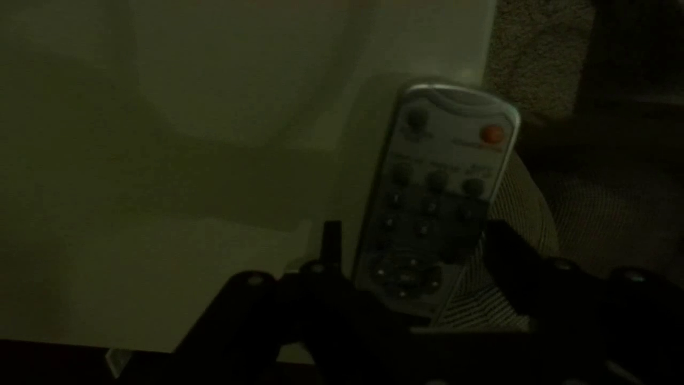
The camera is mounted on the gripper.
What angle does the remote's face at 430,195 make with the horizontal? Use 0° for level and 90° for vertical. 10°
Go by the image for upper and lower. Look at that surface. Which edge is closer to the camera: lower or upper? The upper edge
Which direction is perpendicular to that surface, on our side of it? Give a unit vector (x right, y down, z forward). [-0.06, 0.32, -0.94]
